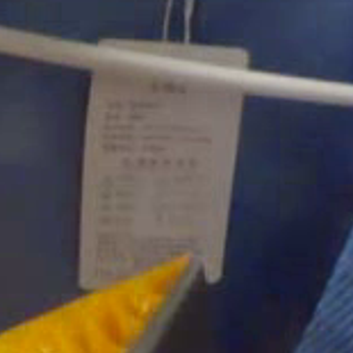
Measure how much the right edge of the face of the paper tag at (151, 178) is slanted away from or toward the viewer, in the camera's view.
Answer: 28 degrees away from the viewer
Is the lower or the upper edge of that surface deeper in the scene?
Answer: The lower edge
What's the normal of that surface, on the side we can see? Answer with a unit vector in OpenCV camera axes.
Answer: [0.49, 0.21, -0.85]
